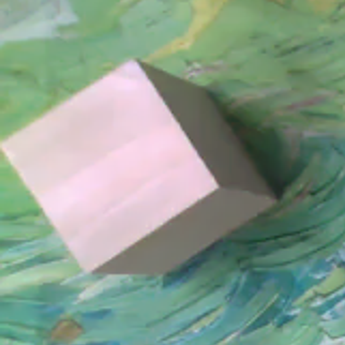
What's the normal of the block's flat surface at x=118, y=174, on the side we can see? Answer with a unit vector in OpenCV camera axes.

x=-0.44, y=-0.12, z=-0.89

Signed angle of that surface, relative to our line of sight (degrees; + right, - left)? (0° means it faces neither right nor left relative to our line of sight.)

-29

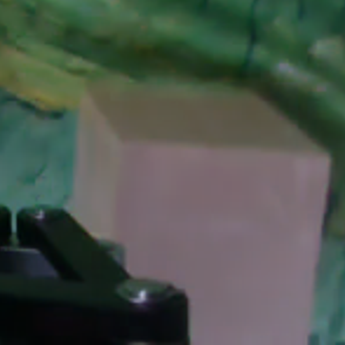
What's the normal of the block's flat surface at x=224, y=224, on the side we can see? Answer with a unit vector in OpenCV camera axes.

x=0.24, y=0.32, z=-0.92

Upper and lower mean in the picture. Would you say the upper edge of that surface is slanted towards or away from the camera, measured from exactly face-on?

towards the camera

